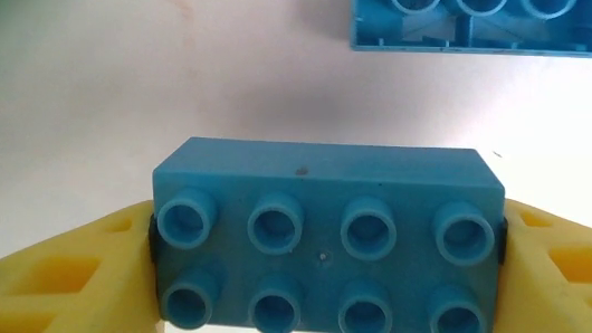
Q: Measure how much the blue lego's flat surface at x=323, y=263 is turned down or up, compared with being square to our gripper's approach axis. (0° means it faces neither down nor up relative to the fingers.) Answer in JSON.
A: {"direction": "up", "degrees": 18}
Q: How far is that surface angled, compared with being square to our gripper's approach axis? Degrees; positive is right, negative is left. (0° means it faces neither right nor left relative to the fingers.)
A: -4
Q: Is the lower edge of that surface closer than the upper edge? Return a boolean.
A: false
